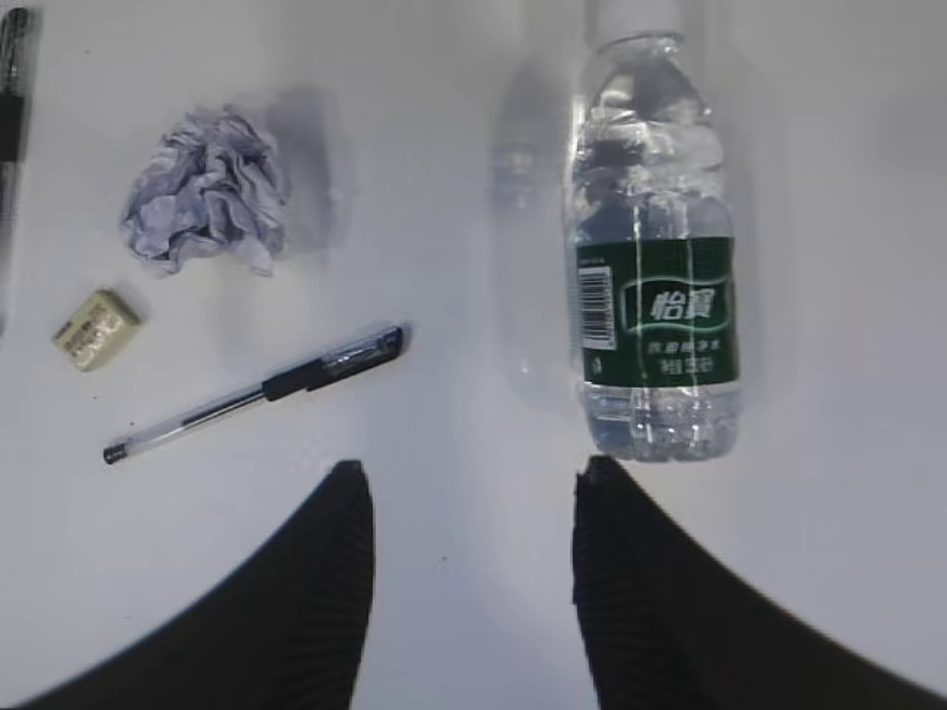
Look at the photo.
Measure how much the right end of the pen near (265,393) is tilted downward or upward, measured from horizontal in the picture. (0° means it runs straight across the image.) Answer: up by 21°
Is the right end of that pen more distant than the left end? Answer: nope
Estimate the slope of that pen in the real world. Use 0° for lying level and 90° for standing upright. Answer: 3°
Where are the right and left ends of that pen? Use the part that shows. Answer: (407,338) and (102,455)
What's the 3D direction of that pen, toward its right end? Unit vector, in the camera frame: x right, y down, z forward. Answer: [0.92, -0.35, -0.16]
